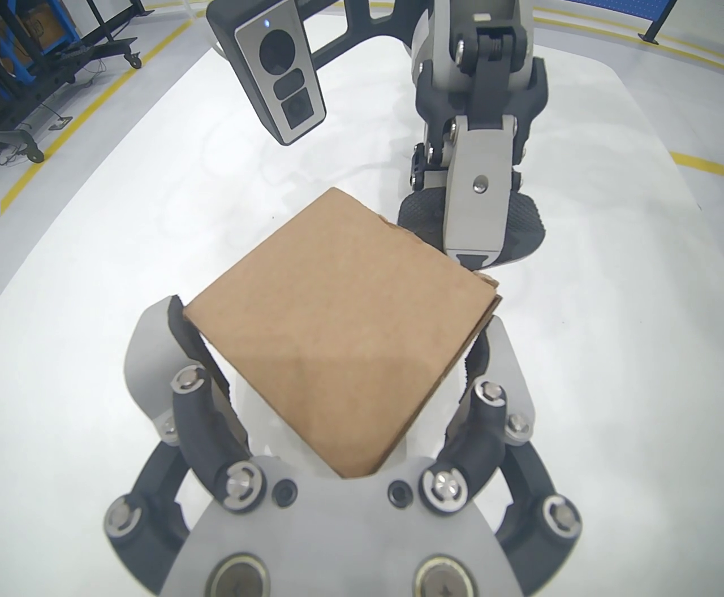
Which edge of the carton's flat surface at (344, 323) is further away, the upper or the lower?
The upper edge
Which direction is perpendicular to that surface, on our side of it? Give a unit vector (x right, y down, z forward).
(0.05, -0.45, -0.89)
